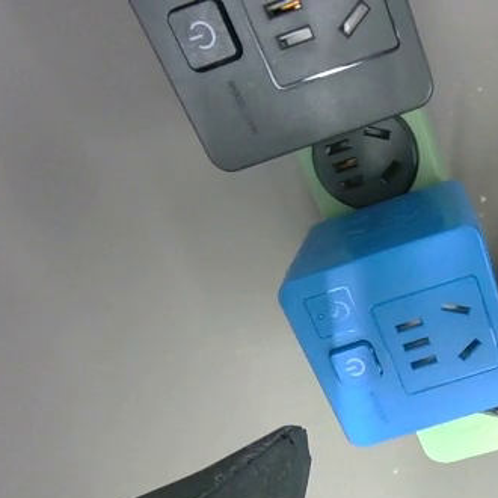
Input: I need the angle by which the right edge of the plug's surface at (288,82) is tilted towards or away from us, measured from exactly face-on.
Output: 4 degrees towards
